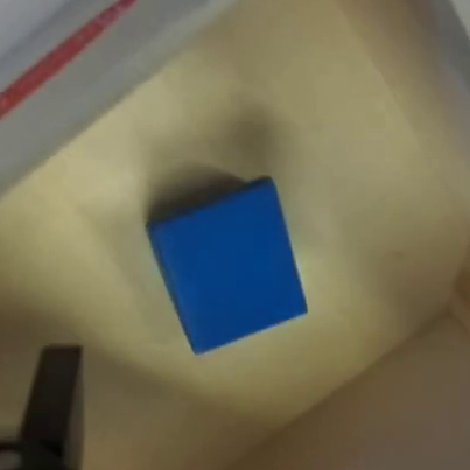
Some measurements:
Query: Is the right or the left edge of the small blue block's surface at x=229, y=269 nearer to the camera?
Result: Left
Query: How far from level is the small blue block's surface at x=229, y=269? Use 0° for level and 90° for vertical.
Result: 5 degrees
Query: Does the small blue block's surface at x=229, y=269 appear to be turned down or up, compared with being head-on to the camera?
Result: Down
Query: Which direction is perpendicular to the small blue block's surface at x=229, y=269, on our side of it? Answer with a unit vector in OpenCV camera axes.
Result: [0.26, 0.30, -0.92]
